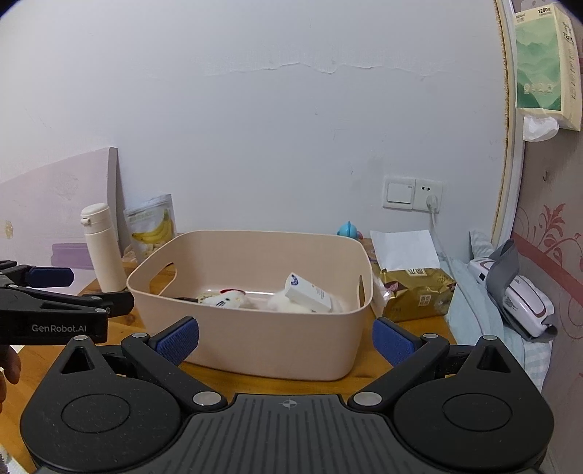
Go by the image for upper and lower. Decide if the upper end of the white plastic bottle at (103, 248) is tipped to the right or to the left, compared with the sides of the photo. left
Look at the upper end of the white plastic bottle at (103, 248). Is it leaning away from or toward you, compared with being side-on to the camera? toward
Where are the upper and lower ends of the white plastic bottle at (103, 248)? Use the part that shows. (95, 204) and (115, 292)
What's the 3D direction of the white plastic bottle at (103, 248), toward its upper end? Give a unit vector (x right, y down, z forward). [0.04, -0.93, -0.37]
